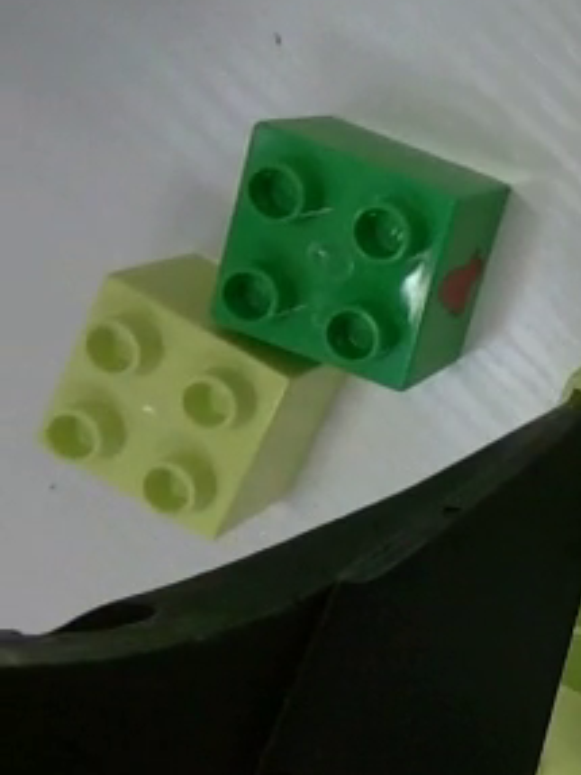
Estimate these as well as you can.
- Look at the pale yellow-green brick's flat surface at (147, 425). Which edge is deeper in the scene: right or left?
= left
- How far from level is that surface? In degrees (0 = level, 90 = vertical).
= 3°
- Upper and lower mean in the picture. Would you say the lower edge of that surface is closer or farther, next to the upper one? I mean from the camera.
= farther
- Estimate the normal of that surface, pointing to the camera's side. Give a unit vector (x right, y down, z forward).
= x=-0.49, y=0.25, z=-0.84
